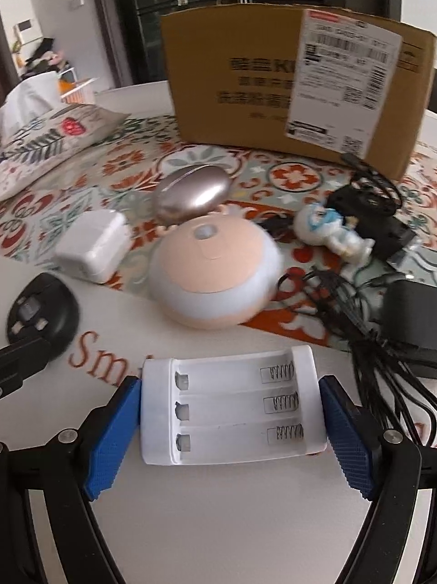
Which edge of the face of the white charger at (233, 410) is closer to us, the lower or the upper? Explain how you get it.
Normal (right, down, forward): [-0.11, -0.55, -0.83]
Result: The lower edge.

